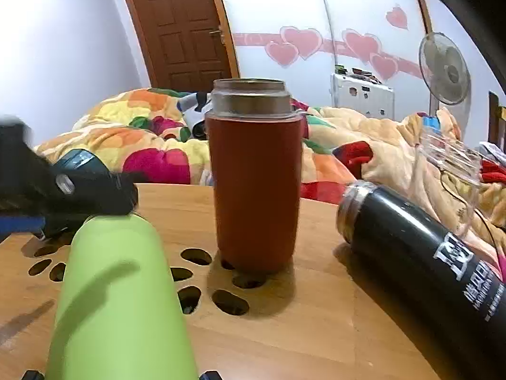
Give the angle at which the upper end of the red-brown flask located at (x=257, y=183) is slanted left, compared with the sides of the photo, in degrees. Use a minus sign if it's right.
1

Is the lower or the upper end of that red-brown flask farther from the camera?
Lower

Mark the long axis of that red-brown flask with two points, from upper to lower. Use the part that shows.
(x=248, y=78) and (x=252, y=289)

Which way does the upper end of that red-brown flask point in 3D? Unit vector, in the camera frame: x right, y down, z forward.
[0.02, -0.92, -0.39]

